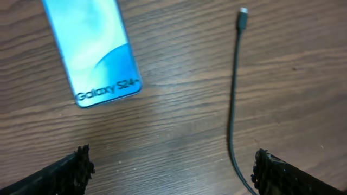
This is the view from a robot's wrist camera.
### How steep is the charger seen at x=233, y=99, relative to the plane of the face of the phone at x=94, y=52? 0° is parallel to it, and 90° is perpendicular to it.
0°

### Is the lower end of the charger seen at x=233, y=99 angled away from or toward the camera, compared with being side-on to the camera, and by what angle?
0°

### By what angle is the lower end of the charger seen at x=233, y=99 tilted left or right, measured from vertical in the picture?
left by 3°

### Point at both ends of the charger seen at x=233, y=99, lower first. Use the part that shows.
x=228, y=189 and x=237, y=8

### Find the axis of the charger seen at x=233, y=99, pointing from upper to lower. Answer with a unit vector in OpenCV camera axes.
[-0.05, 1.00, 0.01]

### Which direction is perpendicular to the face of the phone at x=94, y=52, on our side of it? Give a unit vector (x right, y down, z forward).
[0.14, 0.02, -0.99]

